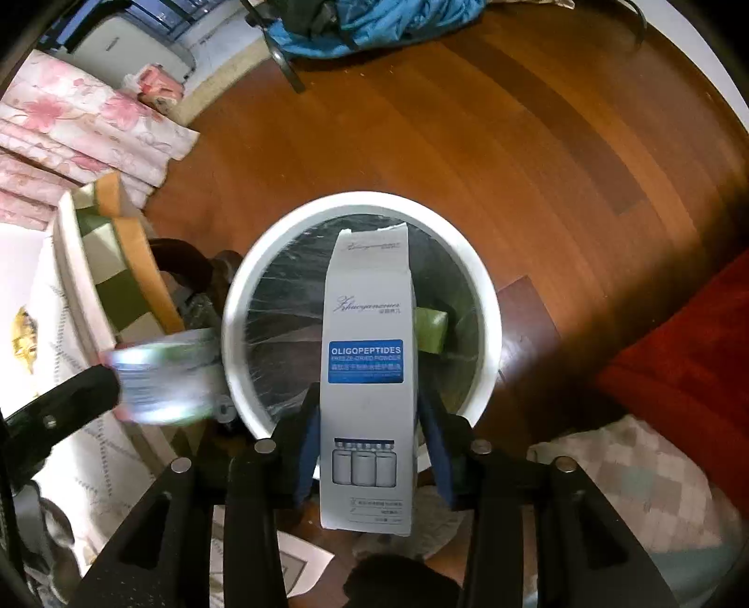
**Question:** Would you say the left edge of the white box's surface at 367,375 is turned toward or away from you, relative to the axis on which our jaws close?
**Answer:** Away

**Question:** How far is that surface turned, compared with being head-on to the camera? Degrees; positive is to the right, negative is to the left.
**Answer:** -13

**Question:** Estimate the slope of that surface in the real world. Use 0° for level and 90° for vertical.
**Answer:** 14 deg

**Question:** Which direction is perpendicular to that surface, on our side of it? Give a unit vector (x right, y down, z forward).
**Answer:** [-0.21, -0.33, -0.92]

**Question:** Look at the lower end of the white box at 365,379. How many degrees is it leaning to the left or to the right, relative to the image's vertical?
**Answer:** 0 deg

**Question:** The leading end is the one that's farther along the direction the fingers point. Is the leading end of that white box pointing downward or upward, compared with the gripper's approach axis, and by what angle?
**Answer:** Up by 58 deg

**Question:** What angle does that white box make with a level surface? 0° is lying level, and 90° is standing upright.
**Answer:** 14 deg

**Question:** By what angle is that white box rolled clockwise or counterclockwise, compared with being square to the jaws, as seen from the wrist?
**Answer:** 0 deg

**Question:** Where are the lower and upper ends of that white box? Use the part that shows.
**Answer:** 365,534 and 367,222

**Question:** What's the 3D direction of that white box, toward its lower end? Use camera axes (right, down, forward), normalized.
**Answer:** [0.00, 0.94, -0.35]

